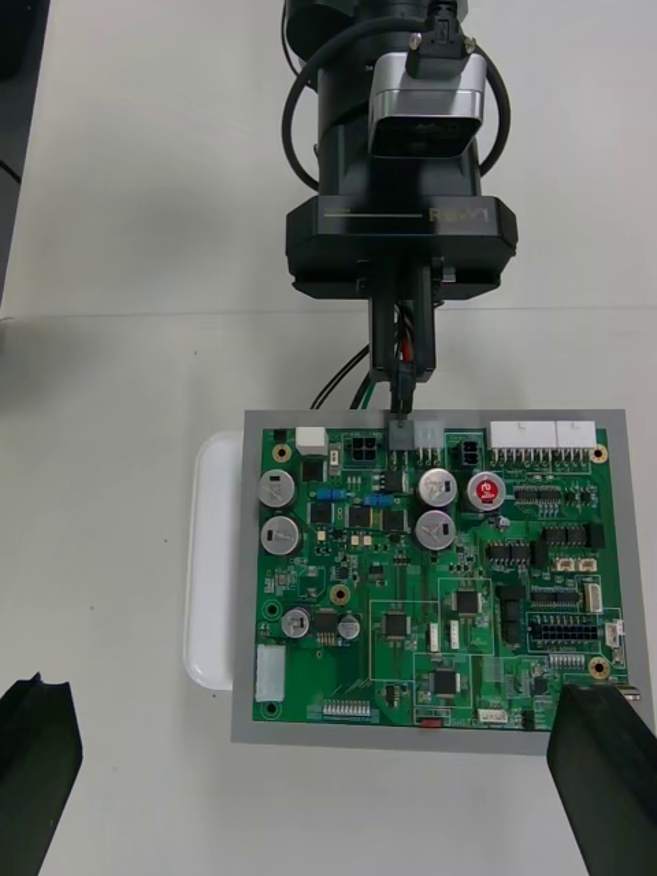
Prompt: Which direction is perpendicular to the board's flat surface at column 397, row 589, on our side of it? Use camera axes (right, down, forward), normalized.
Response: x=-0.07, y=-0.18, z=-0.98

